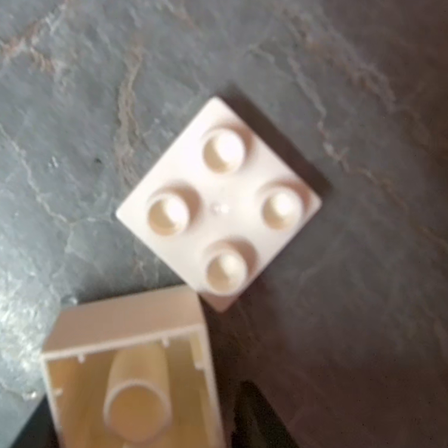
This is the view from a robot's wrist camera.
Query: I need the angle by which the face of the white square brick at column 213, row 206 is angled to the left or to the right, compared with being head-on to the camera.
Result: Right by 8°
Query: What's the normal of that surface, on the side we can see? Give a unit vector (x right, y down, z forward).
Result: (0.16, 0.25, -0.96)
